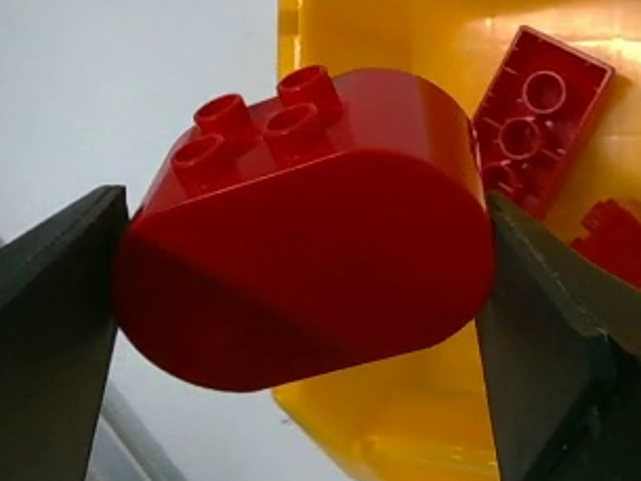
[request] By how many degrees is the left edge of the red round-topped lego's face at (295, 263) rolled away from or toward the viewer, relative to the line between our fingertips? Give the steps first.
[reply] Normal (right, down, forward): [-0.08, 0.51, -0.85]
Line between the fingertips: [1.00, 0.01, -0.02]
Result: Away from the viewer by 4 deg
